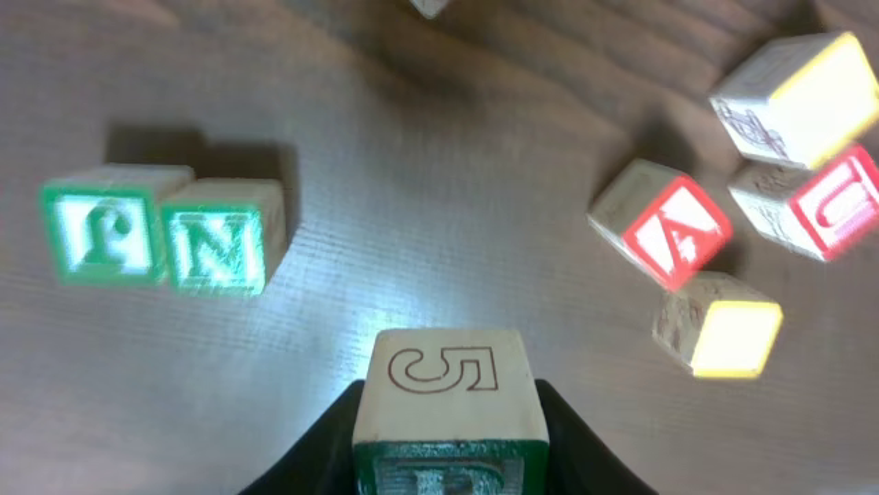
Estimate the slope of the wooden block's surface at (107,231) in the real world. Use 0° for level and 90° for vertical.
2°
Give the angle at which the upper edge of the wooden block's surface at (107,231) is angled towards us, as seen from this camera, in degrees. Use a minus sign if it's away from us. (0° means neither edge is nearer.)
18
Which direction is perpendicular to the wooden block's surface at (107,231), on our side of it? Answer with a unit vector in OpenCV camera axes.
(0.10, 0.30, -0.95)
